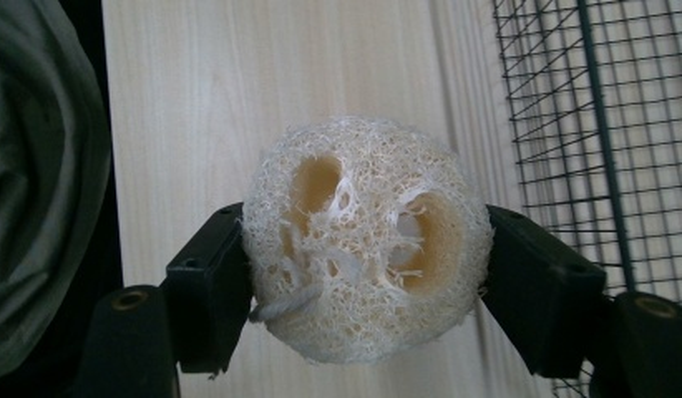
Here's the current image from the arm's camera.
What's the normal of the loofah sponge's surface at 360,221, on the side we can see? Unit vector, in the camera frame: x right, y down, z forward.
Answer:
x=0.07, y=-0.14, z=-0.99
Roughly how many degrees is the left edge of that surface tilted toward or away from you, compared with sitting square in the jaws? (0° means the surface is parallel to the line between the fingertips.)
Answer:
toward by 2 degrees
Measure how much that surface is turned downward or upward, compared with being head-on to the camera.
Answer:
up by 5 degrees
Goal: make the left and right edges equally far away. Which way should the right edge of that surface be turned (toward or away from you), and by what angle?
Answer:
turn it toward me by 7 degrees
